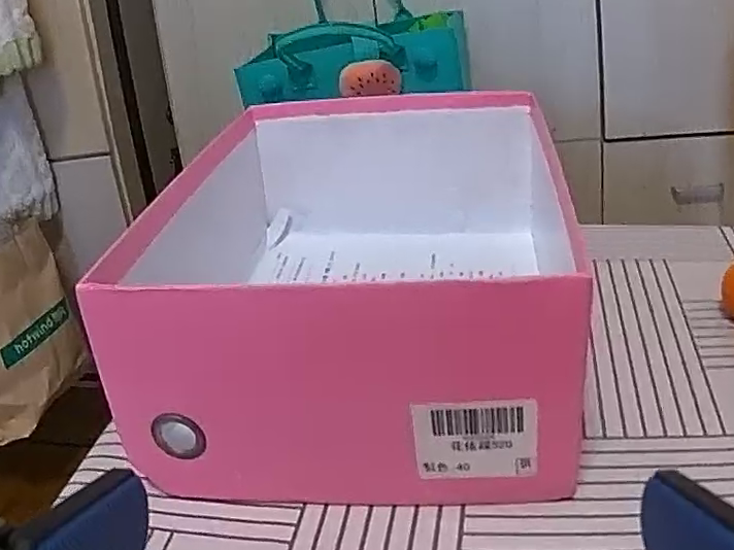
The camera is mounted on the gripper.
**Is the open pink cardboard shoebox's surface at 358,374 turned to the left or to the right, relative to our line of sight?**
left

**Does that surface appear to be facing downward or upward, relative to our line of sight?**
down

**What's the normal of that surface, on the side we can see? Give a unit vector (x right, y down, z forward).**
x=-0.13, y=0.46, z=-0.88

